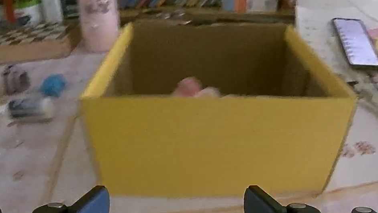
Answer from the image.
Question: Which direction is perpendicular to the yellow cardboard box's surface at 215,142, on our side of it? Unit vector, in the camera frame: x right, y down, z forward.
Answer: x=0.00, y=0.54, z=-0.84

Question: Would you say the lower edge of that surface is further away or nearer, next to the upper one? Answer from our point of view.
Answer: Further away.

